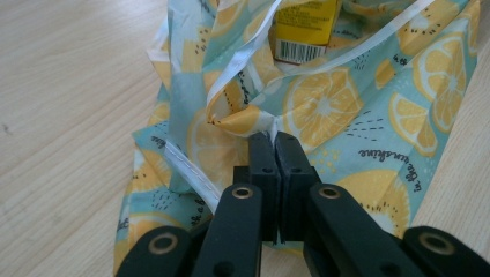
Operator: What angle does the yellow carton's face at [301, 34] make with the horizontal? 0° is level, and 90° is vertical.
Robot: 89 deg.
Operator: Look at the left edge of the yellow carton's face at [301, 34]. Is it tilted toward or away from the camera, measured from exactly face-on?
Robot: Away.
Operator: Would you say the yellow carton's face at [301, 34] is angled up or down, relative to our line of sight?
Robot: Down.
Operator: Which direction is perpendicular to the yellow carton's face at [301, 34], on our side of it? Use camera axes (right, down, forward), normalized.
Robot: [-0.31, 0.81, -0.49]
